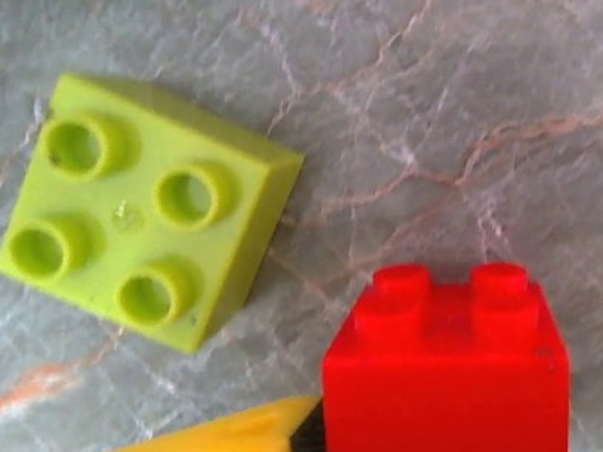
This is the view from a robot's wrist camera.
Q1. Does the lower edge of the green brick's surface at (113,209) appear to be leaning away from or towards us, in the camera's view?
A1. away

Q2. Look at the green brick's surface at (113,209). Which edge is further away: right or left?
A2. left

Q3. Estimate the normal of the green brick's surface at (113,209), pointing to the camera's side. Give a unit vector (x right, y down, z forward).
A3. x=-0.30, y=0.20, z=-0.93

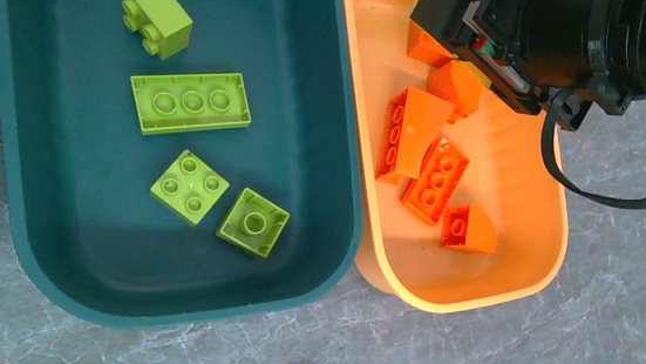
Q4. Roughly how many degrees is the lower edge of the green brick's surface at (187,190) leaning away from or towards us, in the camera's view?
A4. towards by 10°

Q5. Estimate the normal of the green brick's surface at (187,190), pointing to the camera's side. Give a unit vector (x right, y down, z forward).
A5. x=0.37, y=-0.18, z=-0.91

